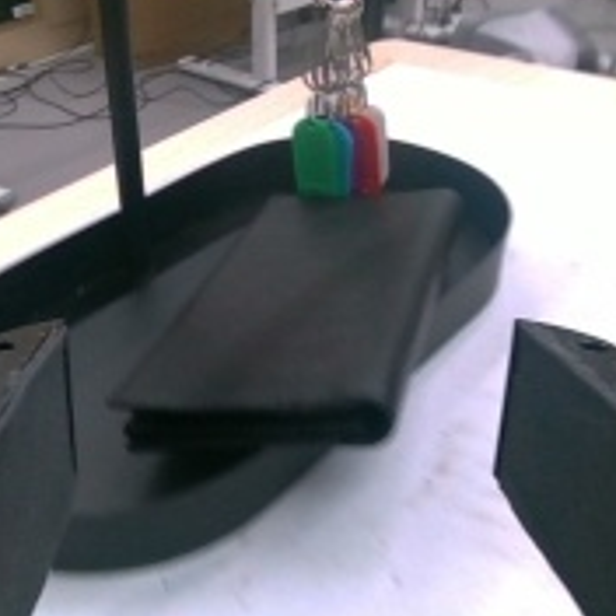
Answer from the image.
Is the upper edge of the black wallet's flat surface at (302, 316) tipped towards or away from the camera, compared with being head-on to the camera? away from the camera
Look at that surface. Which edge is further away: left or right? the left edge
